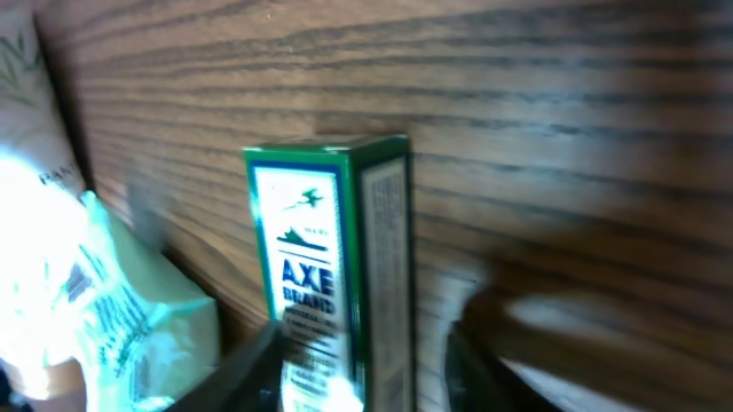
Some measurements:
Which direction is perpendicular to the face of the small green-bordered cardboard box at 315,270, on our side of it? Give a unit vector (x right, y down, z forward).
[-0.44, 0.25, -0.86]

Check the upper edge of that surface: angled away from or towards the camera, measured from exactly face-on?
towards the camera

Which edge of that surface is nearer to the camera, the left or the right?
the right edge

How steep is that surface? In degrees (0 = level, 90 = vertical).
6°

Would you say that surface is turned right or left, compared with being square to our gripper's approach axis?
left

